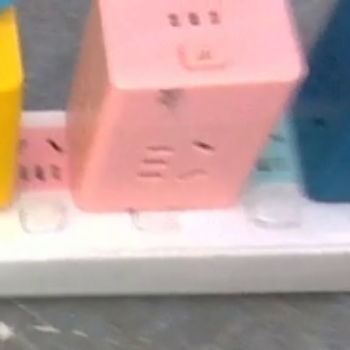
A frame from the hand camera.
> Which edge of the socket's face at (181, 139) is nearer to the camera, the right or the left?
Left.
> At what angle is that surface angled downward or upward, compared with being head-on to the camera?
Down by 46°.
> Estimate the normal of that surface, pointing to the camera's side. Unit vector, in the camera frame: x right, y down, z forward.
x=0.18, y=0.73, z=-0.67
